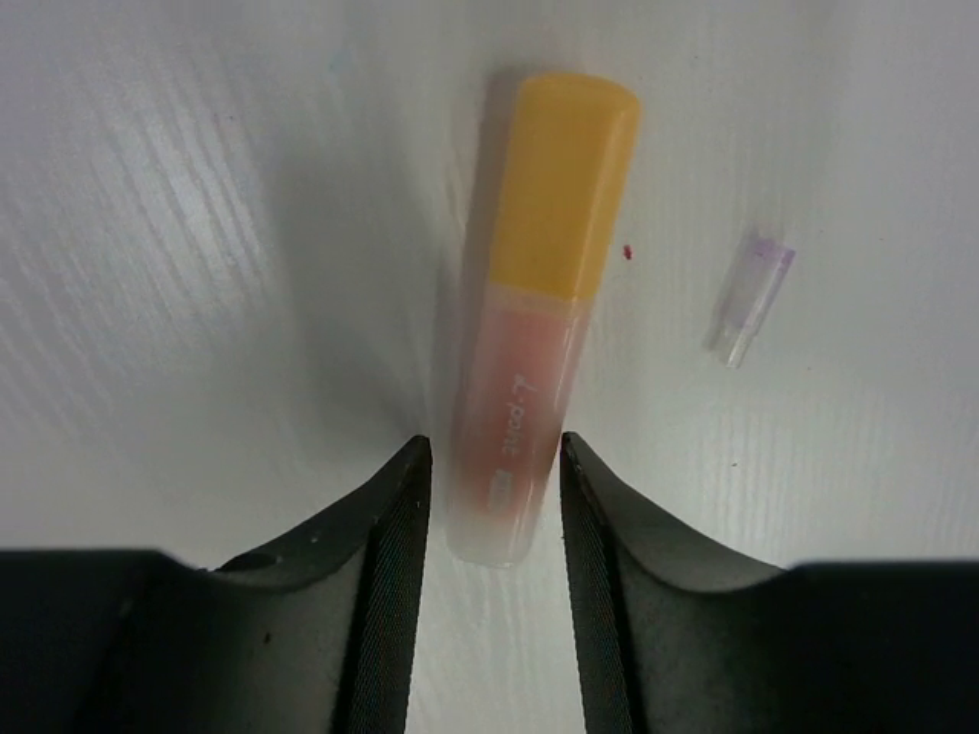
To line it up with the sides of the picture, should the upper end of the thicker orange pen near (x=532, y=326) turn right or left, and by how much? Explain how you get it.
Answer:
Ends: upper (x=586, y=76); lower (x=480, y=562)
Result: turn it left by 12 degrees
